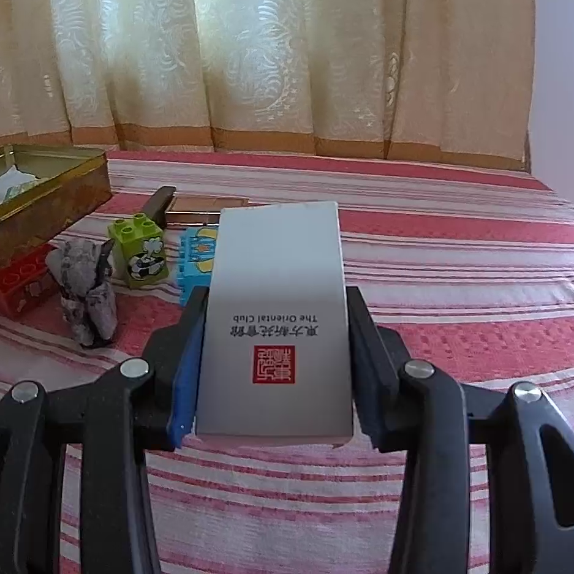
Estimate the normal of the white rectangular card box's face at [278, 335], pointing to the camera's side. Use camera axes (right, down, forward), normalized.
[-0.06, -0.47, -0.88]

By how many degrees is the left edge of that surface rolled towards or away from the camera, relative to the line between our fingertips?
Away from the camera by 5°

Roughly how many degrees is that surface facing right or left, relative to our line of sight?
Left by 5°

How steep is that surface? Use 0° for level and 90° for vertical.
27°

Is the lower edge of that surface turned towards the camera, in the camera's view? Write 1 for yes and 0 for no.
1

